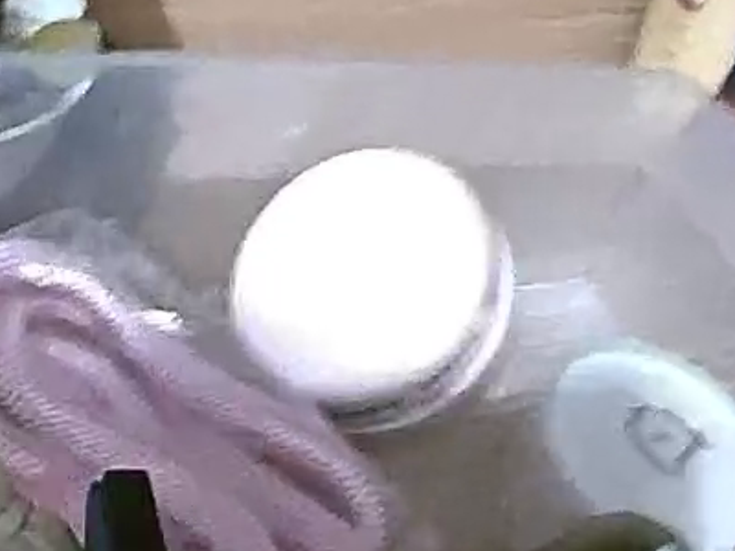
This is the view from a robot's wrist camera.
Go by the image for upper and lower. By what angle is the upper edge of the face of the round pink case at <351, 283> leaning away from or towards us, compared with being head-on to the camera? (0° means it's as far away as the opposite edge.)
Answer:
25 deg away from us
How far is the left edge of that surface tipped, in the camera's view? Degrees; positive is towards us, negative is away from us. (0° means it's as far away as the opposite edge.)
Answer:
-22
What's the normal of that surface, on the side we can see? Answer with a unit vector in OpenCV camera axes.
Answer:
x=-0.34, y=-0.40, z=-0.85
